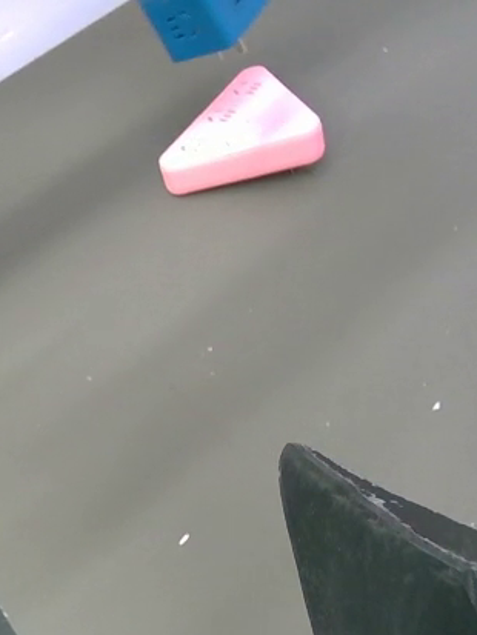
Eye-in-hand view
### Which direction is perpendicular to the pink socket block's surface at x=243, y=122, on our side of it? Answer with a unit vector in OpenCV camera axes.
x=-0.18, y=-0.64, z=-0.75

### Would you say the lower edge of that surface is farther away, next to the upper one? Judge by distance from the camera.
no

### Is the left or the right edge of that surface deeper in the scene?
left

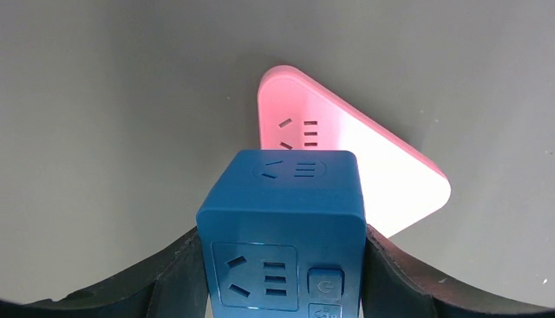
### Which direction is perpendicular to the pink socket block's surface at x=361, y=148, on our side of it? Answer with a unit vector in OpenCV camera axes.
x=0.00, y=0.37, z=-0.93

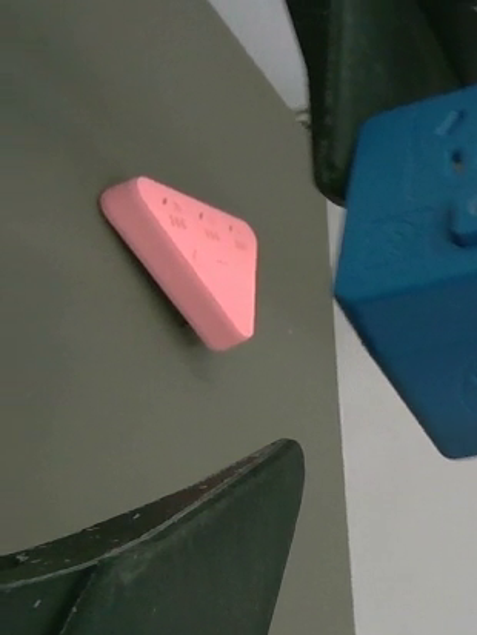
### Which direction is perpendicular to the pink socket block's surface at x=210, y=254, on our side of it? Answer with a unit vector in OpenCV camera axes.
x=0.81, y=-0.35, z=-0.47

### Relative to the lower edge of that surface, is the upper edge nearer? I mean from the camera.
no

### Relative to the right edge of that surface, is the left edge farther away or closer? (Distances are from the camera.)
closer

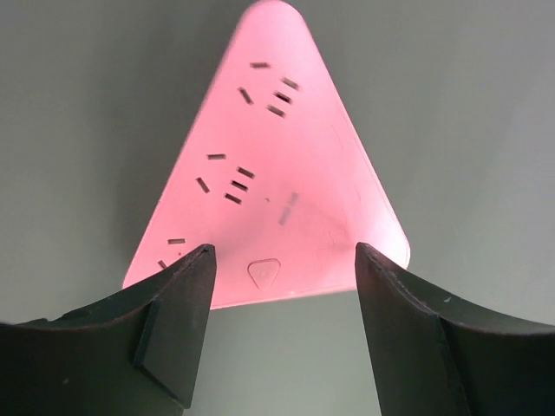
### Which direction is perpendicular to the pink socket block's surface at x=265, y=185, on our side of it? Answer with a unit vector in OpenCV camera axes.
x=0.06, y=0.26, z=-0.96

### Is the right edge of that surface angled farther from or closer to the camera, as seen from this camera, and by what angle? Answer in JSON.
{"direction": "farther", "degrees": 1}

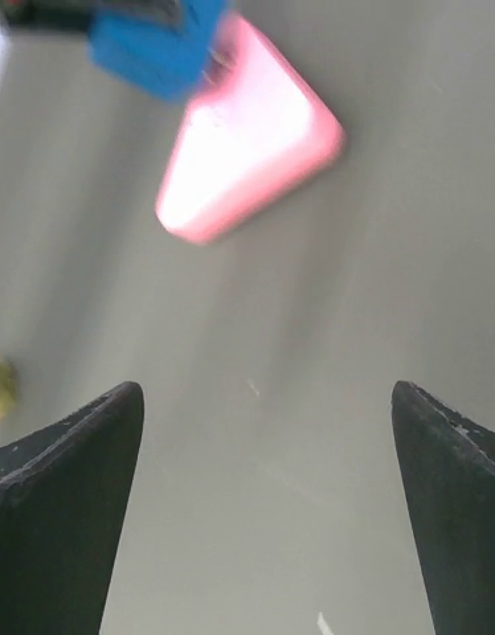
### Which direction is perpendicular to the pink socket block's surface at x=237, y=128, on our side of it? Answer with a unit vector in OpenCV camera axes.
x=-0.63, y=-0.20, z=-0.75

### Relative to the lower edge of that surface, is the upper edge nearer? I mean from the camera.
no

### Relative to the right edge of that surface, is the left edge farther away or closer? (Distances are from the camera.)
farther away

